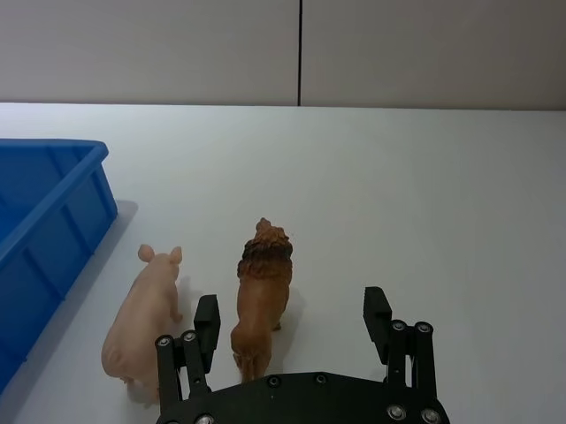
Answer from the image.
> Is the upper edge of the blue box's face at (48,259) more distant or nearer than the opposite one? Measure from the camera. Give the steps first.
Normal (right, down, forward): [1.00, 0.09, 0.02]
Result: nearer
